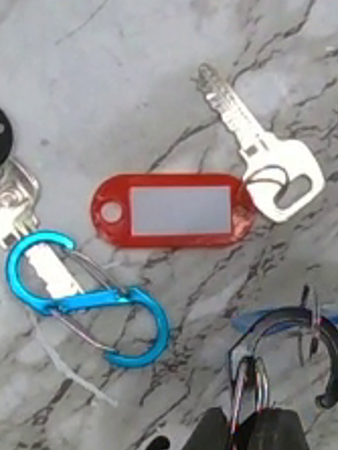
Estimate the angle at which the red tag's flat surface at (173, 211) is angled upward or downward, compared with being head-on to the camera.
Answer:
Up by 6 degrees.
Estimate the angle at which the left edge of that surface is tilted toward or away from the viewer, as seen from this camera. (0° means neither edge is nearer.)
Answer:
Toward by 5 degrees.
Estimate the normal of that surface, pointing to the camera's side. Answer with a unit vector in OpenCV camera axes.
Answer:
x=0.07, y=-0.09, z=-0.99
